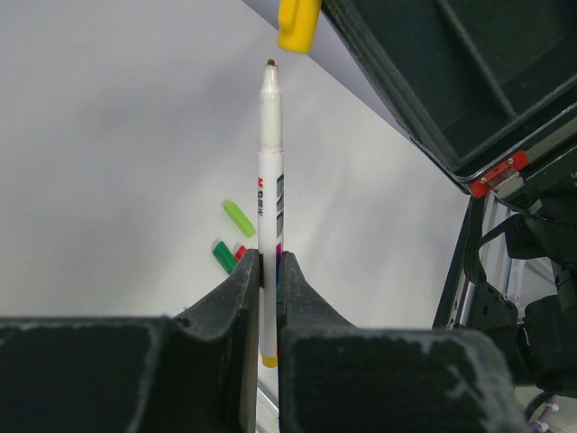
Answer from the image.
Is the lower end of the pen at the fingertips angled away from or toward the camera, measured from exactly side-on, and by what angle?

18° away

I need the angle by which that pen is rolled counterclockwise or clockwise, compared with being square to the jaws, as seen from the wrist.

3° clockwise

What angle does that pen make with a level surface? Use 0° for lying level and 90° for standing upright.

40°

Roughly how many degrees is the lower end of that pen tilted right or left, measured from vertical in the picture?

1° left

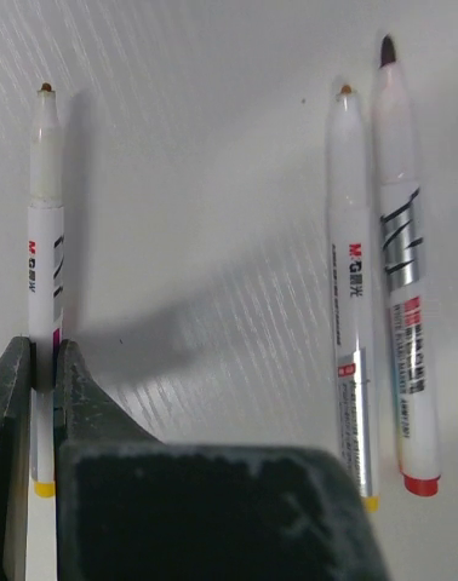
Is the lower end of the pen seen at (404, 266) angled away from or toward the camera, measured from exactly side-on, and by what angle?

21° away

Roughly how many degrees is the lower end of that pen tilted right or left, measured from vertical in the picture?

4° right

